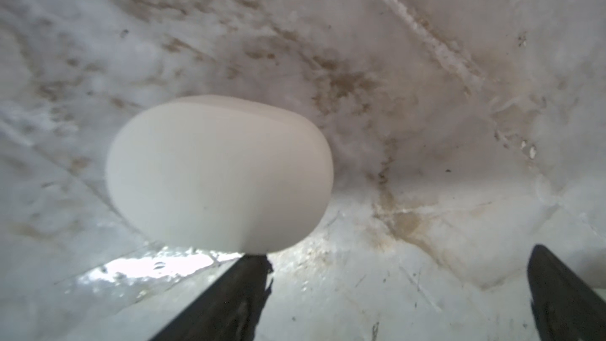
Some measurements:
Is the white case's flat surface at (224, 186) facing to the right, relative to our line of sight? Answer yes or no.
no
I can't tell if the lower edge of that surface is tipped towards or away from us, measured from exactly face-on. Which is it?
away
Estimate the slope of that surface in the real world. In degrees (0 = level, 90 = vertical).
1 deg
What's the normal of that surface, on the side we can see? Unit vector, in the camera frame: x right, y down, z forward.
[-0.12, 0.37, -0.92]
